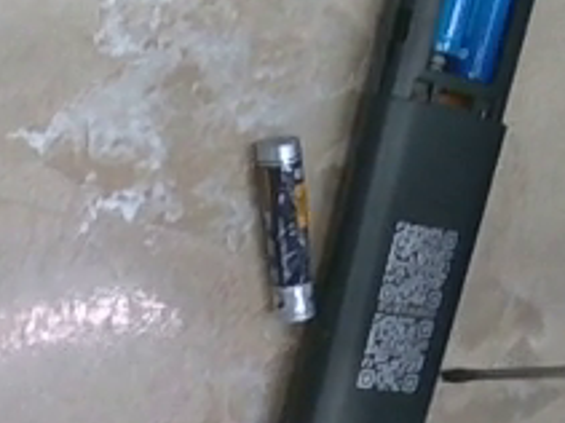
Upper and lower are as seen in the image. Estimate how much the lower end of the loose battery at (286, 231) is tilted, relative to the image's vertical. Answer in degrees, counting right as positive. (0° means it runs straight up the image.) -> 7
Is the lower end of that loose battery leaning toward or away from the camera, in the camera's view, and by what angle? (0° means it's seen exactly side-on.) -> 13° away.
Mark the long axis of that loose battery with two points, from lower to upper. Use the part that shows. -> (297, 323) and (274, 137)
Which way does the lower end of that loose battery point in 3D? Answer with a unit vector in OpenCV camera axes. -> (0.14, 0.97, 0.21)
